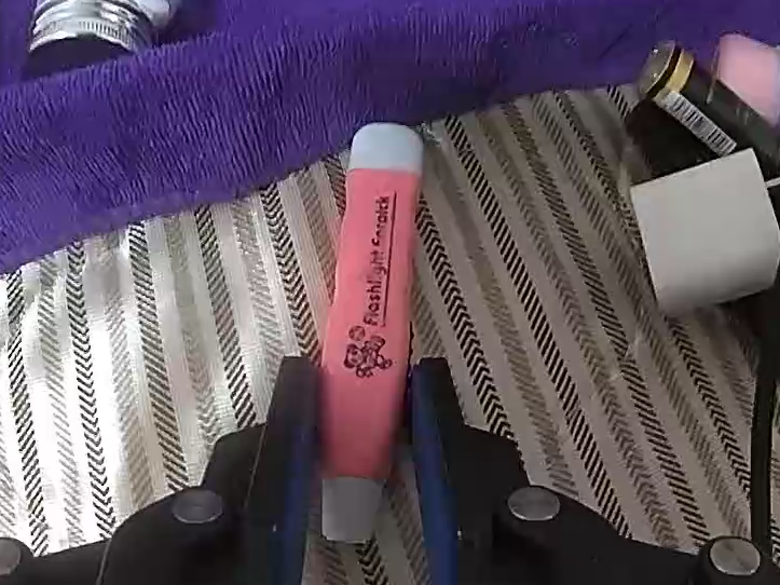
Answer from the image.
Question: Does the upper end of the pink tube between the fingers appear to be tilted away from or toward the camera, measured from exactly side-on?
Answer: away

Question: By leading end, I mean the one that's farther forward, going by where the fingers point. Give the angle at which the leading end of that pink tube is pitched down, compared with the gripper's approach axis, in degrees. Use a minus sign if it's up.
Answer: -44

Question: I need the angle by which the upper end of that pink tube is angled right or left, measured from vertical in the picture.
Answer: right by 6 degrees

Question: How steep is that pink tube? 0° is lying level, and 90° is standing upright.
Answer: 1 degree

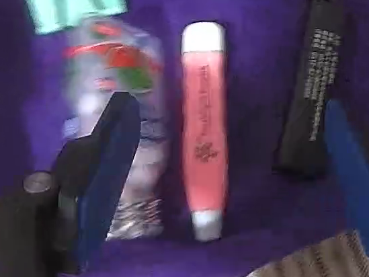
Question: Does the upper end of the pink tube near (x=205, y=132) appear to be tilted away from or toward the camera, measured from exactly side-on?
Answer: away

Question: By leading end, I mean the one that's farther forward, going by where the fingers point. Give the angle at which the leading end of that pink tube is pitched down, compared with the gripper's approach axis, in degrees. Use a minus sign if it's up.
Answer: -45

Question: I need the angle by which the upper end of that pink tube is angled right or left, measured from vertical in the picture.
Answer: left by 1 degree

